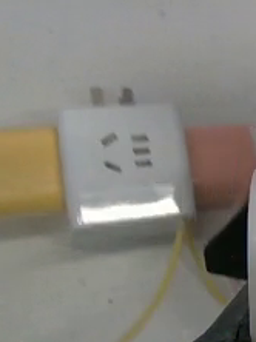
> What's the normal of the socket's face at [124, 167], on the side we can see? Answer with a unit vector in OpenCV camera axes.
[0.11, -0.26, -0.96]
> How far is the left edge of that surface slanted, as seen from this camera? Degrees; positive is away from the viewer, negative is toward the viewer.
-6
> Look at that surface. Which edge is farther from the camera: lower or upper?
Upper.
